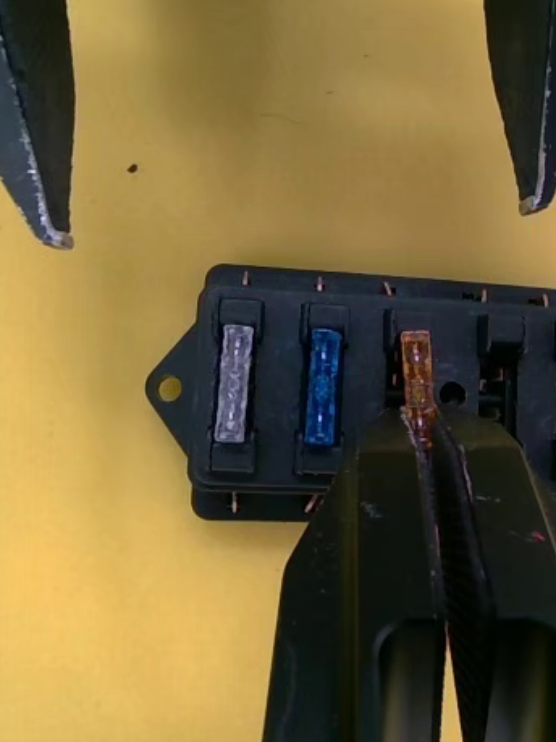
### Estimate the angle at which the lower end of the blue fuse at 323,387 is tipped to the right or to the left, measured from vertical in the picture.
Left by 3 degrees

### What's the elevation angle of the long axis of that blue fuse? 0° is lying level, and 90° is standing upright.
2 degrees

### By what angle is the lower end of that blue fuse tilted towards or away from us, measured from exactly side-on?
Towards by 6 degrees

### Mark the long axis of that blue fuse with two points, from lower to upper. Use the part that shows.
319,447 and 327,328

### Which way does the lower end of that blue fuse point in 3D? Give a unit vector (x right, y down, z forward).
[-0.07, 0.99, -0.12]

